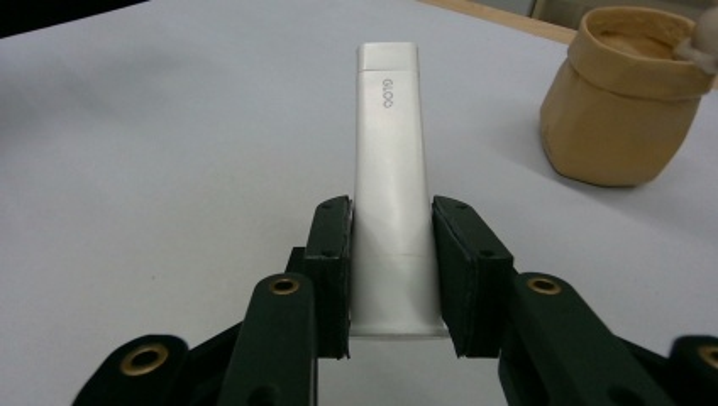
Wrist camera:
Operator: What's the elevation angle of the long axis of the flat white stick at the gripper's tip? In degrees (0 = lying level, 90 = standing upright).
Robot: 21°
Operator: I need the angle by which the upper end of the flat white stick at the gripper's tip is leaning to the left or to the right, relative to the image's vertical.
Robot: left by 1°
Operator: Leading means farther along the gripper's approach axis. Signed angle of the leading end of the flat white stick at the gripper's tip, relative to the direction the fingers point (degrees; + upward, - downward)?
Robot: 50
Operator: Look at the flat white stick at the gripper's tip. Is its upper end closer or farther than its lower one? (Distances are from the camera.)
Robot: farther
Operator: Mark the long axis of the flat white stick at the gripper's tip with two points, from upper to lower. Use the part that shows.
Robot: [387, 41] and [394, 335]
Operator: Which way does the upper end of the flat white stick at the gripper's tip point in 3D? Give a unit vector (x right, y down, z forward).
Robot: [0.01, -0.93, 0.38]
